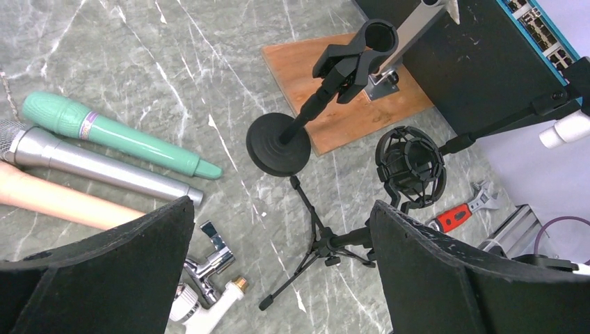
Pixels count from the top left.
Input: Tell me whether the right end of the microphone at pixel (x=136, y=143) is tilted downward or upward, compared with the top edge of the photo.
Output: Down
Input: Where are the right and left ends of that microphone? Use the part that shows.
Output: (x=221, y=176) and (x=25, y=101)
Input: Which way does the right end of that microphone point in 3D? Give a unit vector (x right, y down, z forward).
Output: [0.86, 0.37, 0.35]
